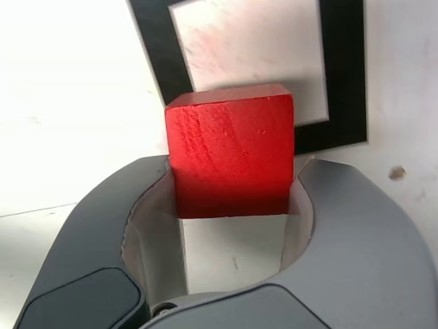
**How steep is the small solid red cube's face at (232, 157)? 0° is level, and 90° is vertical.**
17°

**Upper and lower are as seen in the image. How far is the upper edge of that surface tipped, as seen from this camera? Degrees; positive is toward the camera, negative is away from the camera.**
12

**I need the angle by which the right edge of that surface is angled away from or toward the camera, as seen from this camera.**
toward by 1°

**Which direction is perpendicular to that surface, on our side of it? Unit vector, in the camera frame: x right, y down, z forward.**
[-0.05, 0.23, -0.97]

